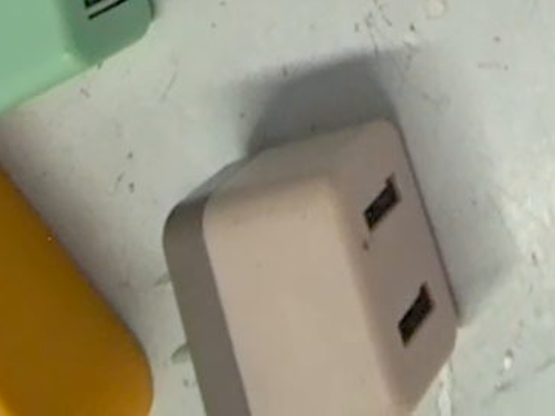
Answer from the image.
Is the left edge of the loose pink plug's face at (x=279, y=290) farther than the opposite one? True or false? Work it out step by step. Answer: Normal (right, down, forward): [-0.54, 0.39, -0.75]
Result: True
